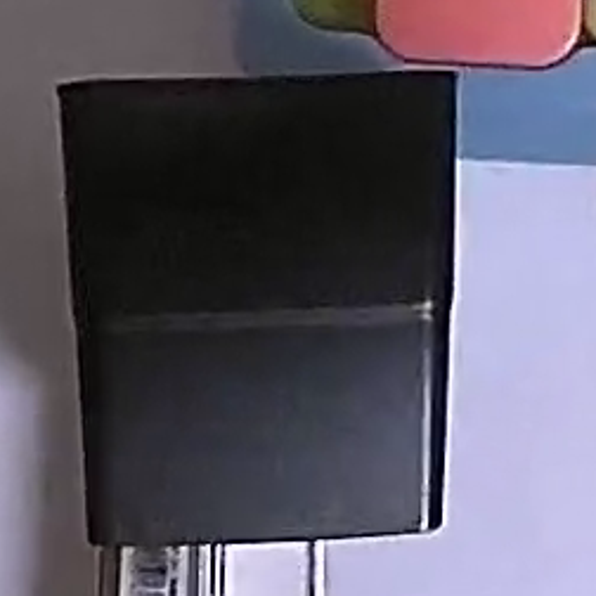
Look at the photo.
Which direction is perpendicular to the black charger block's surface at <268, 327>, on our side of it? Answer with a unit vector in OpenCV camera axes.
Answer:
[0.05, 0.10, -0.99]
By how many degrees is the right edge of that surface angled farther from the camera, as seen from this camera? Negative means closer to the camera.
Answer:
2
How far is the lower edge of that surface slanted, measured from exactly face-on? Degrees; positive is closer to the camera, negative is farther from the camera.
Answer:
-7
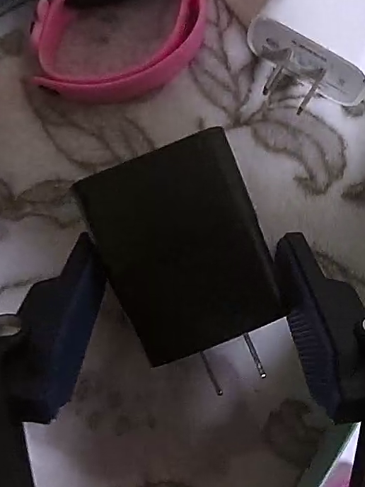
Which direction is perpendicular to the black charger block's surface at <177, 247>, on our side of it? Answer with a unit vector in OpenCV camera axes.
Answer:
[-0.03, 0.06, -1.00]
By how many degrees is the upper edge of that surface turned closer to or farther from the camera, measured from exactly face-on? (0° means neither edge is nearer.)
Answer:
Closer by 4 degrees
